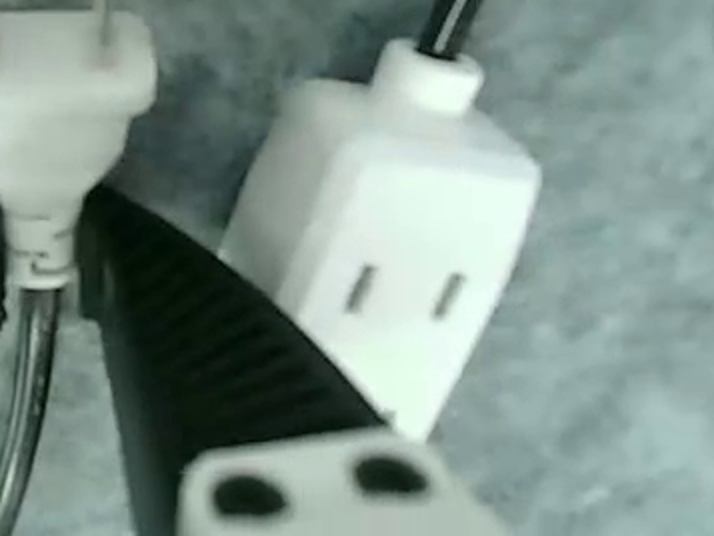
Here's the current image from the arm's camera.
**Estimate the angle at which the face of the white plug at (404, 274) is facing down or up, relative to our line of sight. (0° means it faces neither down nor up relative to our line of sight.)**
41 deg down

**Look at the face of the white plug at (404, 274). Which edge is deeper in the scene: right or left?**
Right

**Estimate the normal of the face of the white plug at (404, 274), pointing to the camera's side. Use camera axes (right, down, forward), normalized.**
[0.27, 0.62, -0.74]

